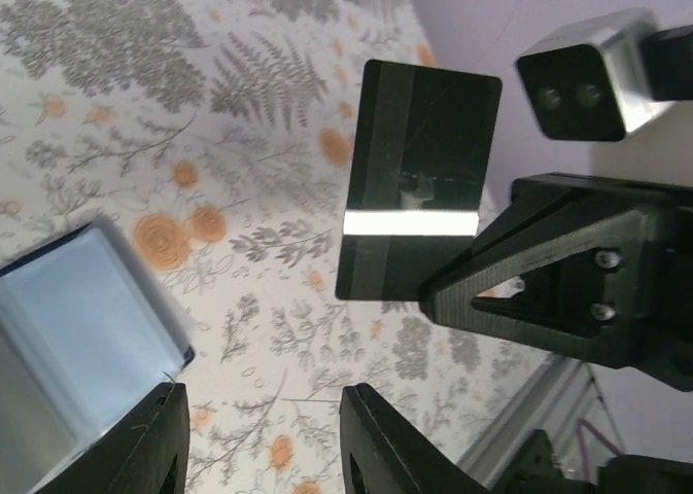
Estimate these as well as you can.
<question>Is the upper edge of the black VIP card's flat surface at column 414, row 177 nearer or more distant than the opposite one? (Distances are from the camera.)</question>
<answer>Nearer.</answer>
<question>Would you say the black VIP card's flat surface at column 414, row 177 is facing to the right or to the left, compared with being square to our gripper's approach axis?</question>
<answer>Right.</answer>
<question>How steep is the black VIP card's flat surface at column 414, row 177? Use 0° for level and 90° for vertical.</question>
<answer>40°.</answer>
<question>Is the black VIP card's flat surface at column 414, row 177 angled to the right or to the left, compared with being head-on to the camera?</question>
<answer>Right.</answer>
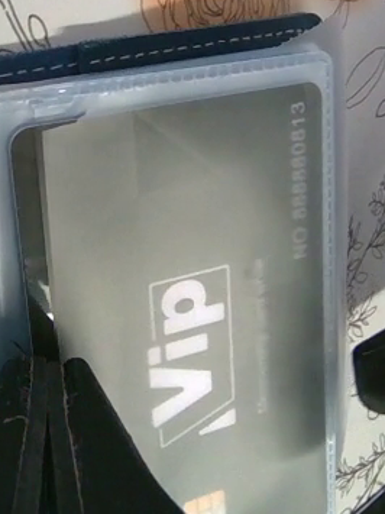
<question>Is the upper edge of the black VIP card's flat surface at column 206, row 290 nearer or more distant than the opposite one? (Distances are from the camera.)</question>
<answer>Nearer.</answer>
